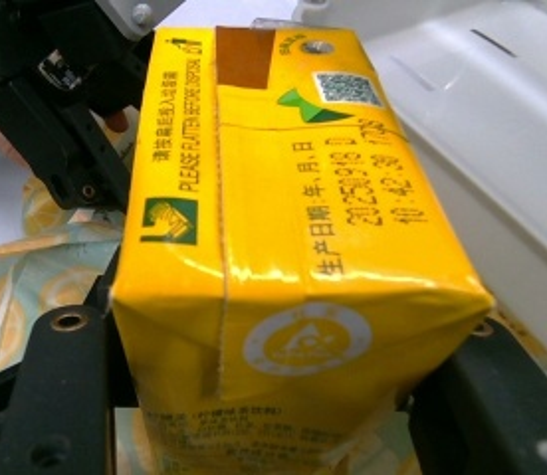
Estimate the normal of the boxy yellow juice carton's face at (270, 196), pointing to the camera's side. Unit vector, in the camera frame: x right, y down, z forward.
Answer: (0.11, -0.62, -0.78)
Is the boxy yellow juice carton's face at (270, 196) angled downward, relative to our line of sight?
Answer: no
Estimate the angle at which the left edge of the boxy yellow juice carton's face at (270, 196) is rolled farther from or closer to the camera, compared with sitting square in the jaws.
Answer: 1° farther from the camera
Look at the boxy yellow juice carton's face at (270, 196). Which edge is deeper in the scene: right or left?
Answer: the right edge
